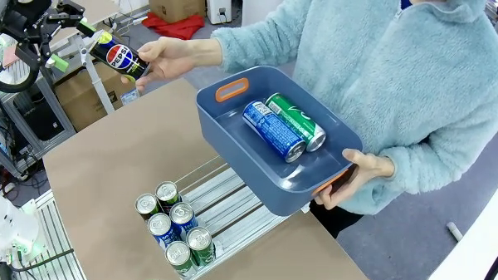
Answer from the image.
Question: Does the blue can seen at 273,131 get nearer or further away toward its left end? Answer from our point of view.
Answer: further away

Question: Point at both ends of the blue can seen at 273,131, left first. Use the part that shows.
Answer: 247,106 and 299,156

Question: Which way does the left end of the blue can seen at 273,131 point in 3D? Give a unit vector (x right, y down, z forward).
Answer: [-0.61, -0.63, 0.48]

